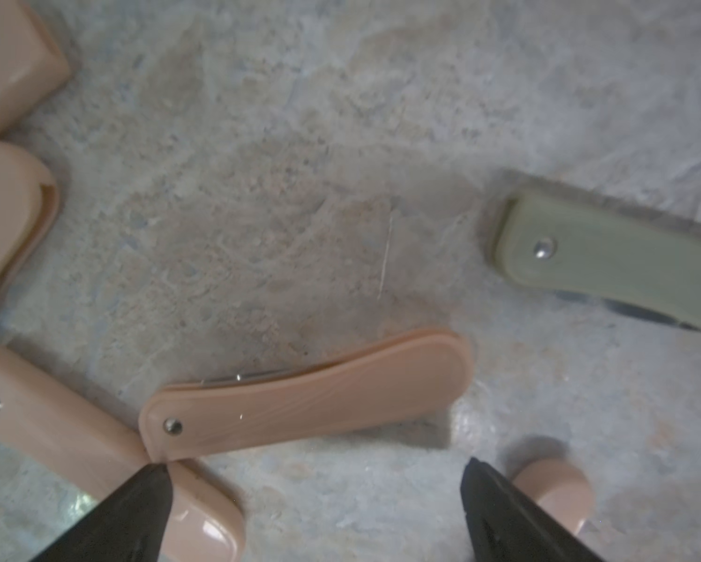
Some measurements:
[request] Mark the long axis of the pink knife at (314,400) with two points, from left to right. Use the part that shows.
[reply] (139,438) and (476,364)
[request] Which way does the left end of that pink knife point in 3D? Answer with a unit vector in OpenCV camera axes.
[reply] x=-0.97, y=0.22, z=-0.03
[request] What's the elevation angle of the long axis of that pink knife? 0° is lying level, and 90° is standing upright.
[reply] 0°
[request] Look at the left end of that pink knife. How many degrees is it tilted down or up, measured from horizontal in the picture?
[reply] 12° down
